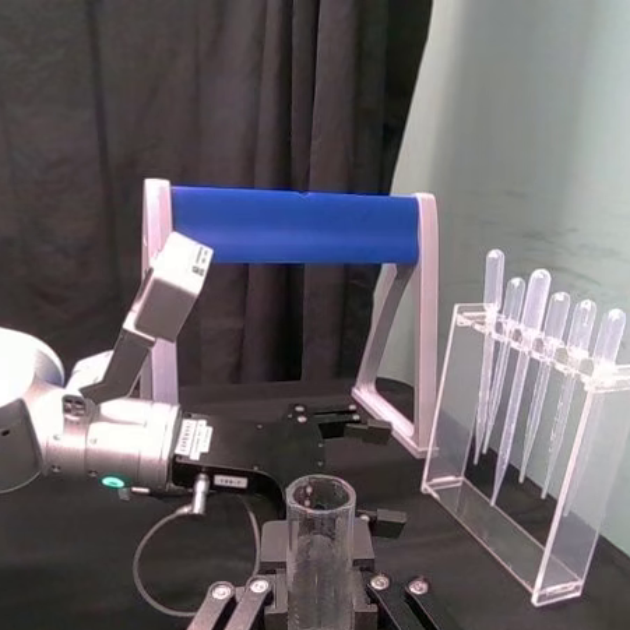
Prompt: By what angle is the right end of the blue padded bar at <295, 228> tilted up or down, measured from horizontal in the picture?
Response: down by 3 deg

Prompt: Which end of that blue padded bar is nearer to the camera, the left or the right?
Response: the left end

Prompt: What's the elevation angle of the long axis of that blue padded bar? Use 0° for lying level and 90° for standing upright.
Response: 2 deg

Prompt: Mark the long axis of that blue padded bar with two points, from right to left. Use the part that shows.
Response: <420, 234> and <171, 223>

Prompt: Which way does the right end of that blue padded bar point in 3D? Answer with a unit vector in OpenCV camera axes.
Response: (0.92, -0.01, 0.40)

